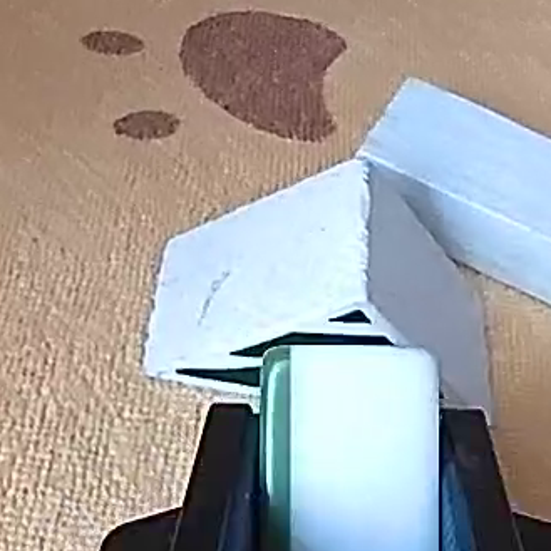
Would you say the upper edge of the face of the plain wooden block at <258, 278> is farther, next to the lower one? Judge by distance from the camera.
Yes.

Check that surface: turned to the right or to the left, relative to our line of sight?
To the left.

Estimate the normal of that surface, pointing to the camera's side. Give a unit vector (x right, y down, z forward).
(-0.58, -0.53, -0.63)

